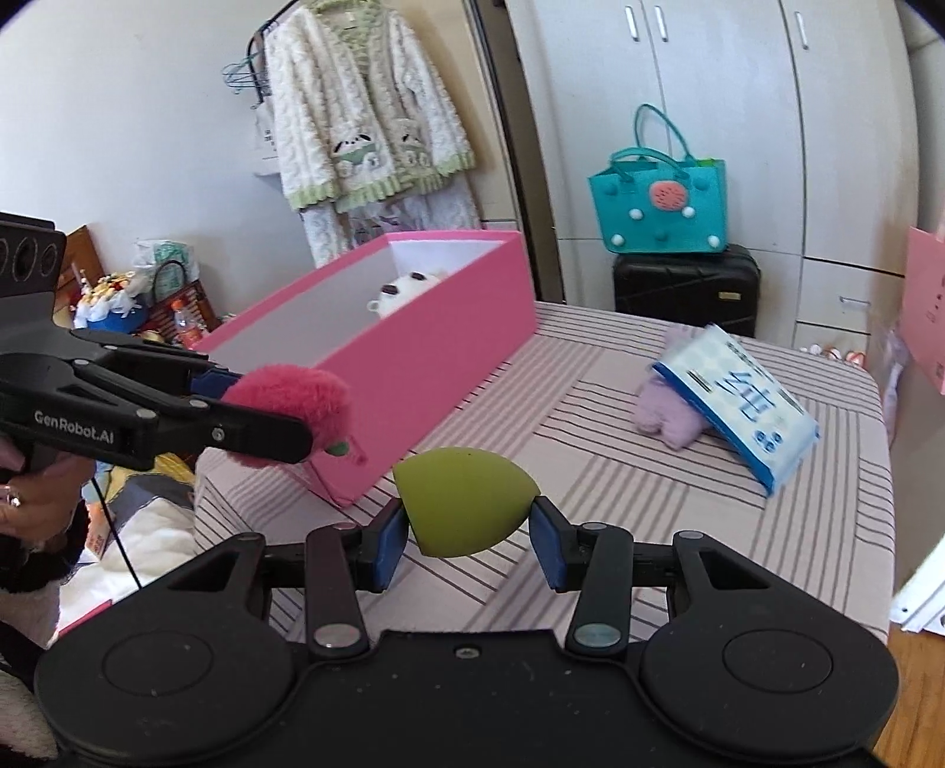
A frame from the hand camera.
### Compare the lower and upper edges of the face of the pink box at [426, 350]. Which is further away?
the lower edge

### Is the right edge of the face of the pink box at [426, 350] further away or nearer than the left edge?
further away

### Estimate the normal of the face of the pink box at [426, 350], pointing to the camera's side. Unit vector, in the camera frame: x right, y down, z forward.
(0.79, 0.22, -0.58)

